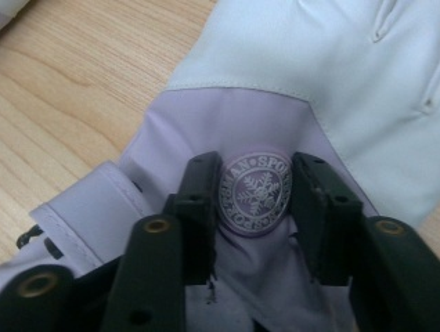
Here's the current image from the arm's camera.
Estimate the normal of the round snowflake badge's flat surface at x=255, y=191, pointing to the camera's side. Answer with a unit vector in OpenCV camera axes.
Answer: x=0.08, y=-0.15, z=-0.99
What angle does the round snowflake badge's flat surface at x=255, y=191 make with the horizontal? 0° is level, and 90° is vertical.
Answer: 11°
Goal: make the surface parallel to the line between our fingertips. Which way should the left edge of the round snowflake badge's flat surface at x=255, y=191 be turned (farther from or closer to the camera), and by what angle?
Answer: turn it 5° farther from the camera
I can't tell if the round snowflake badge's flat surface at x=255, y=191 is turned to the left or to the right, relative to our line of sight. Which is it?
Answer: right
